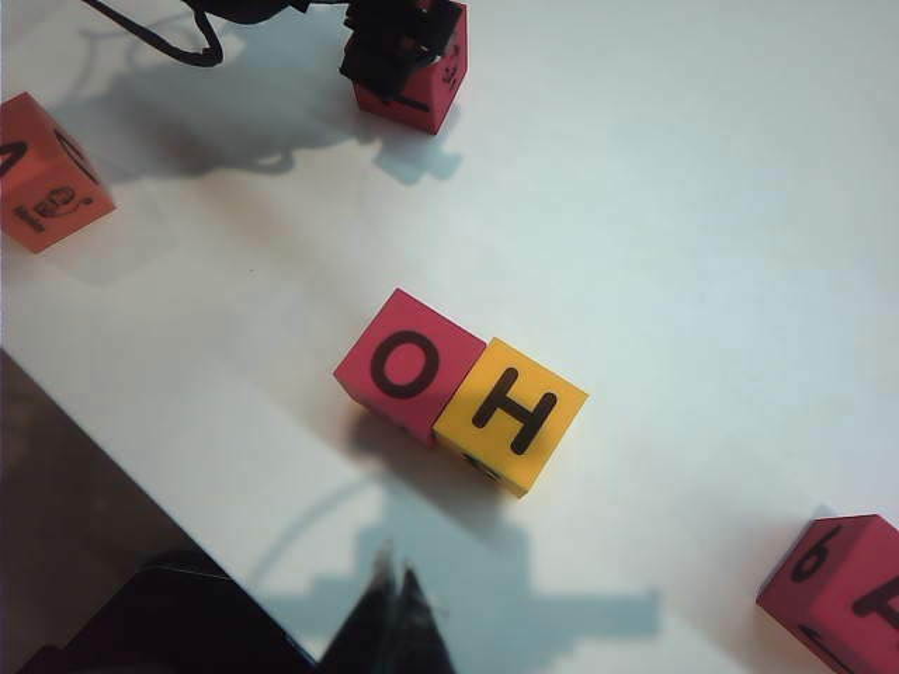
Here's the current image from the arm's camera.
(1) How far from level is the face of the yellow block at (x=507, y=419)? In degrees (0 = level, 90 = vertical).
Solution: 0°
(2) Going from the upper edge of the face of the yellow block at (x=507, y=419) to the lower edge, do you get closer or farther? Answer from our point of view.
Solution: Closer
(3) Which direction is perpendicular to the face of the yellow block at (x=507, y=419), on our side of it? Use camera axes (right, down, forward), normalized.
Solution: [-0.02, -0.31, -0.95]
